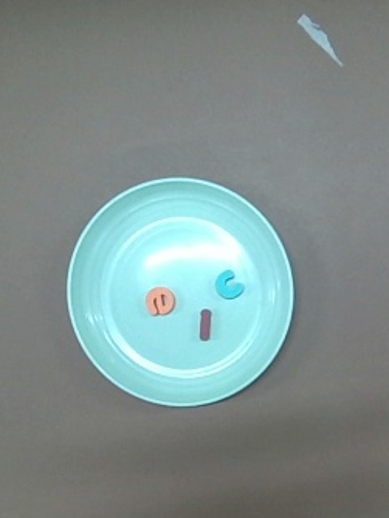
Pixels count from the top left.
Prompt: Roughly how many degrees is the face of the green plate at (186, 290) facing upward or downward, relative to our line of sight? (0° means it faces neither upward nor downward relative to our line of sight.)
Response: up by 1 degree

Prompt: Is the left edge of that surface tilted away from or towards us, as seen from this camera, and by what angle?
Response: away by 7 degrees

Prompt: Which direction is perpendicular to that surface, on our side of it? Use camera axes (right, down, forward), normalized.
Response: x=-0.10, y=-0.06, z=-0.99

